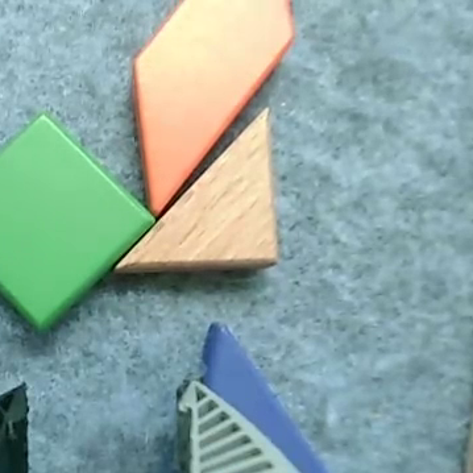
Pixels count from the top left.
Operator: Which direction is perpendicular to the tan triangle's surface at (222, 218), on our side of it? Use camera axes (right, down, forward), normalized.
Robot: x=0.26, y=-0.23, z=-0.94
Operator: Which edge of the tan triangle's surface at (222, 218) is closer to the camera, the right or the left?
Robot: The left edge
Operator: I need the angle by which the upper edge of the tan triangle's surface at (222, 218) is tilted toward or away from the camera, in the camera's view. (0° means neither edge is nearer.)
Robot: Away from the camera by 16 degrees
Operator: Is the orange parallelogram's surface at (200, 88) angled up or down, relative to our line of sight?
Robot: Up
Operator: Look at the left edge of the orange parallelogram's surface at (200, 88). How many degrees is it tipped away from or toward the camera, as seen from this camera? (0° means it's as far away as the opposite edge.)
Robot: Toward the camera by 10 degrees
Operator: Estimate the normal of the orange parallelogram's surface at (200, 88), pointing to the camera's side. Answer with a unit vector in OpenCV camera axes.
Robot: x=0.23, y=-0.19, z=-0.96
